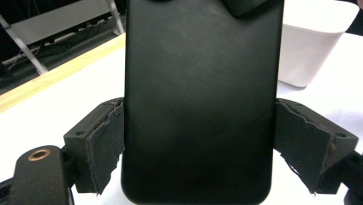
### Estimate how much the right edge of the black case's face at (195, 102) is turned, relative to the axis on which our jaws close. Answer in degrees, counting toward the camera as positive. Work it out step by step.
Normal (right, down, forward): [-0.03, 0.06, -1.00]
Line between the fingertips: [1.00, 0.00, 0.00]
Result: 2

